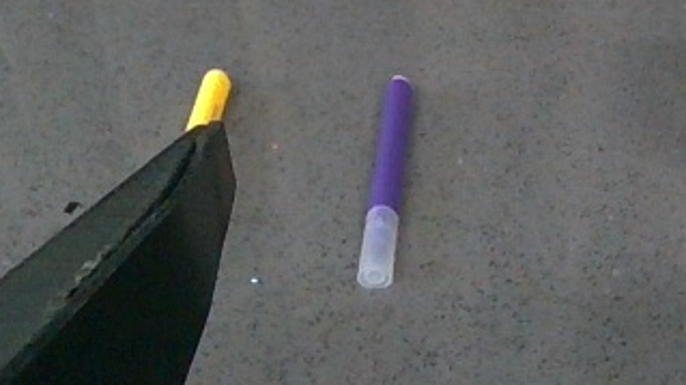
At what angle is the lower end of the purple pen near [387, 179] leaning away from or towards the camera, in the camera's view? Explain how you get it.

Ends: lower [372, 287]; upper [402, 76]
Axis, upper to lower (right, down, forward): (-0.13, 0.72, -0.68)
Result: 45° towards

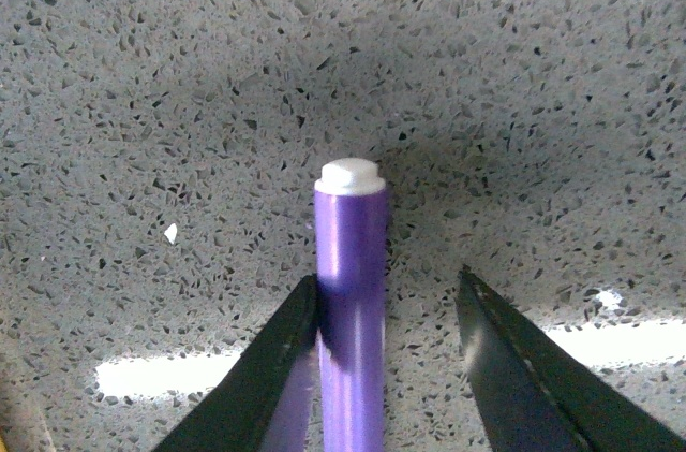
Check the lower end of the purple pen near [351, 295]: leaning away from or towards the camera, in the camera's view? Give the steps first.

Ends: lower [351, 451]; upper [351, 158]
Axis, upper to lower (right, down, forward): (0.00, 0.94, 0.34)
Result: away

